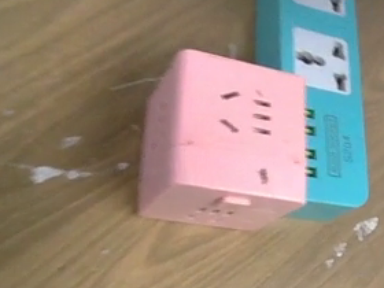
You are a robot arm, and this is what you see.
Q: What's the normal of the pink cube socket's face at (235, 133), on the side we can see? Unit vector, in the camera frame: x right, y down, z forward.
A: [0.32, -0.31, -0.90]
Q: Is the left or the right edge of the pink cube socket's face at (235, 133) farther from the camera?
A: right
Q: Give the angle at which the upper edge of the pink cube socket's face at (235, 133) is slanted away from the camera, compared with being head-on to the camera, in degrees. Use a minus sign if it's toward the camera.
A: 21
